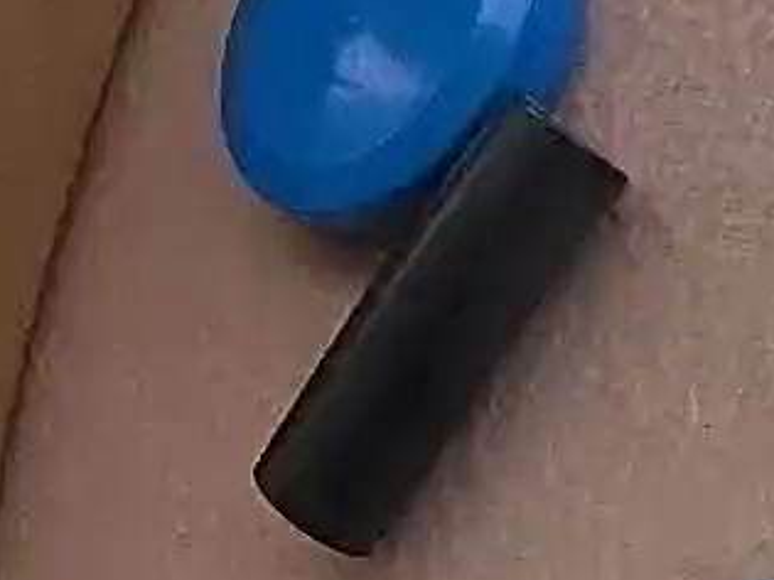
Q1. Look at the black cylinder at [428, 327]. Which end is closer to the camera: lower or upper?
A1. upper

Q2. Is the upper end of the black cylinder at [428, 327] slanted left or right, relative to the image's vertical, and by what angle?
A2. right by 32 degrees

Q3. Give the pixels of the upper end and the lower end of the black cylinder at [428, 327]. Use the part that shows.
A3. [561, 127] and [304, 533]

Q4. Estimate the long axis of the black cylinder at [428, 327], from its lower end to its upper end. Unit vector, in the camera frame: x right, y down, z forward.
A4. [0.54, -0.81, -0.21]

